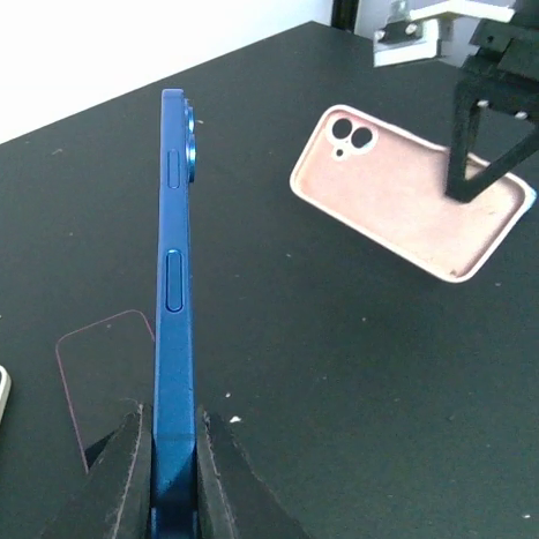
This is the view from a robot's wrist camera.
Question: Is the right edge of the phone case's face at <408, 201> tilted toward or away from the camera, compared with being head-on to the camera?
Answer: toward

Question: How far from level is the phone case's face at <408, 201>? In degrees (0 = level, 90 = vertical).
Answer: 60 deg

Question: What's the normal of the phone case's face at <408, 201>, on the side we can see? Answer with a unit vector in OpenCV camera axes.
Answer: (-0.48, 0.18, -0.86)

